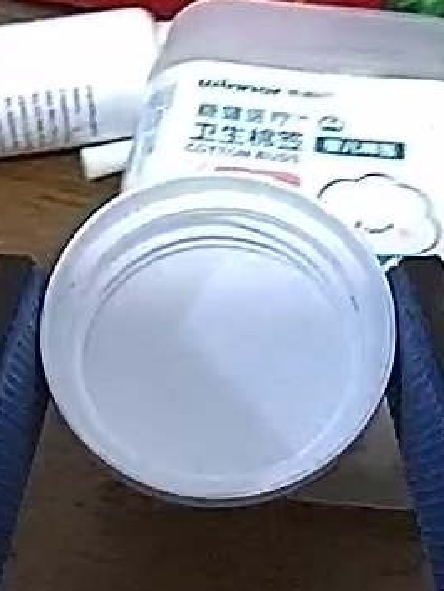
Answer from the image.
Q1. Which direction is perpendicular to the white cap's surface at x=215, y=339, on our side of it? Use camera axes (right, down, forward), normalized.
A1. [-0.02, -0.38, -0.92]

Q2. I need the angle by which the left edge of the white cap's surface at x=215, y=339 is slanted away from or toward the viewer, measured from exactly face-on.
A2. 2 degrees away from the viewer

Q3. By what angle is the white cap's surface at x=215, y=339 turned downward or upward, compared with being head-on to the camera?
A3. 20 degrees upward

